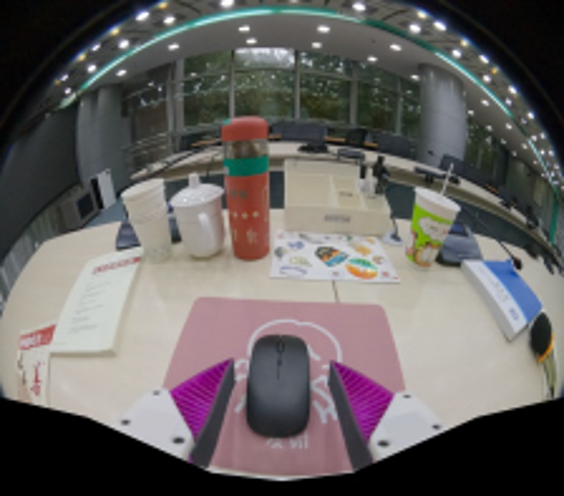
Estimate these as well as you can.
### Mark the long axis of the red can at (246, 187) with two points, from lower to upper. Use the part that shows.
(252, 258) and (244, 117)

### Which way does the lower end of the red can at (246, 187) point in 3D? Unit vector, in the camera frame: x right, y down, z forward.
[0.00, 0.87, 0.50]

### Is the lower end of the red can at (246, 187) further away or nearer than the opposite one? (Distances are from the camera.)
further away

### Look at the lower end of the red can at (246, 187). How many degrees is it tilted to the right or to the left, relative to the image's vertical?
to the right by 3°

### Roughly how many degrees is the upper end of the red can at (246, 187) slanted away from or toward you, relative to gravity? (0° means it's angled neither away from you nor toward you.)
away from me by 3°

